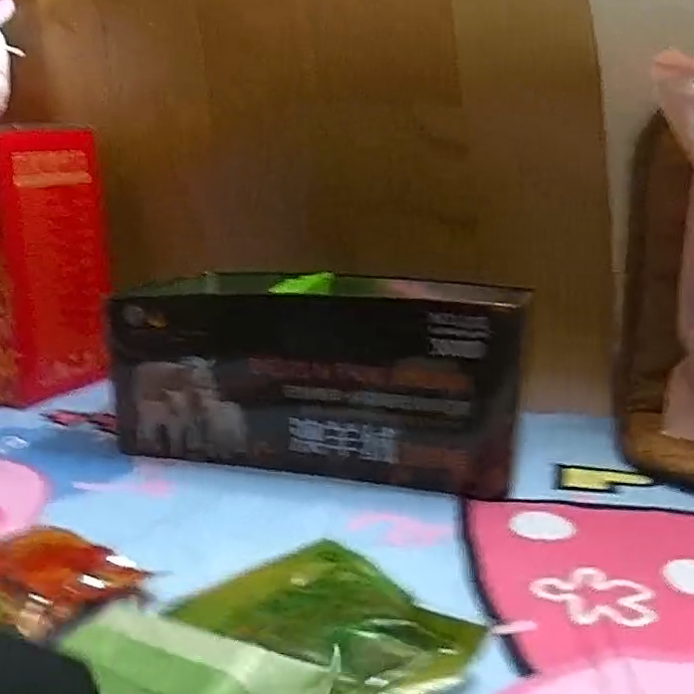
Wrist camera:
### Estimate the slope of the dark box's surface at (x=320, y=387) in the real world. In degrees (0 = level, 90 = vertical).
86°

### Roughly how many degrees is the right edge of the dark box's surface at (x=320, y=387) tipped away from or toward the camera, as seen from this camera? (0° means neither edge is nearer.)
toward by 19°

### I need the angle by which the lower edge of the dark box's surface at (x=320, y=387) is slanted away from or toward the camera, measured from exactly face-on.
away by 12°

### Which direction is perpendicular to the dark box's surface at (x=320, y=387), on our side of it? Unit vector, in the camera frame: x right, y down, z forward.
(-0.28, 0.15, -0.95)

